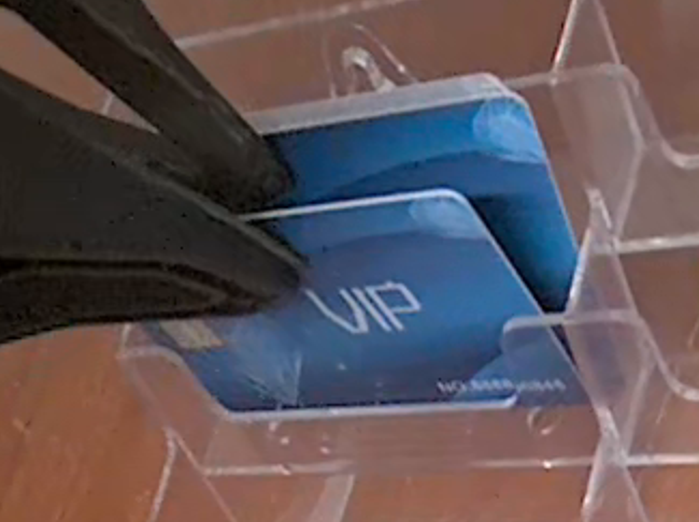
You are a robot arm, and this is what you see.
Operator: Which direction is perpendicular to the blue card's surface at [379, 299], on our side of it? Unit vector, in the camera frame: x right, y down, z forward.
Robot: x=-0.25, y=0.75, z=-0.61
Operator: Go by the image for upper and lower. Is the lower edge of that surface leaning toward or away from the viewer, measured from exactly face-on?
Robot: Away from the viewer.
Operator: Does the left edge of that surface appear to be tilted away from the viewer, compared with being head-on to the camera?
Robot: Yes.
